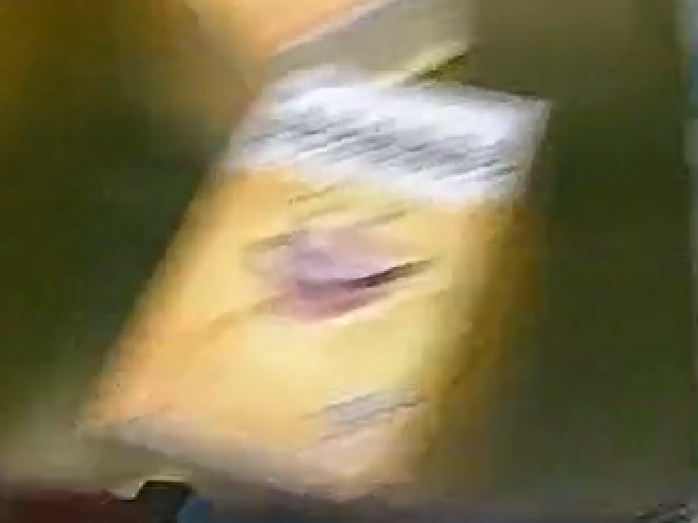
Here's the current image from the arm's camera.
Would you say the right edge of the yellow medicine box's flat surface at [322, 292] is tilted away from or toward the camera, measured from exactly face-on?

Toward the camera

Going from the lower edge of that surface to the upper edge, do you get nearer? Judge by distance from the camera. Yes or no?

No

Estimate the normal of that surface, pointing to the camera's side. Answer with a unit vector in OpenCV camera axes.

(-0.12, -0.59, -0.80)

